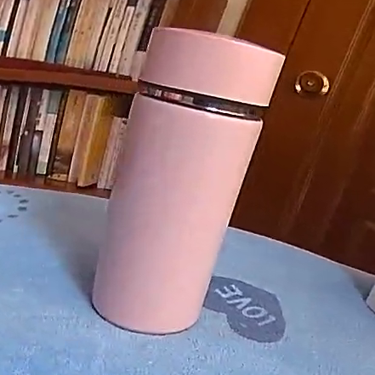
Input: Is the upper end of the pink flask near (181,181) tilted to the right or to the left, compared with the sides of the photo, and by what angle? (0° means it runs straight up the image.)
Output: Right by 15 degrees
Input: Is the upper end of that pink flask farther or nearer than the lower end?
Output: Nearer
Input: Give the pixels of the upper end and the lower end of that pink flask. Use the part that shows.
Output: (223,35) and (146,333)
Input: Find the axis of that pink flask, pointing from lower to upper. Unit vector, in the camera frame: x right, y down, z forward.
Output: (0.22, -0.93, -0.28)
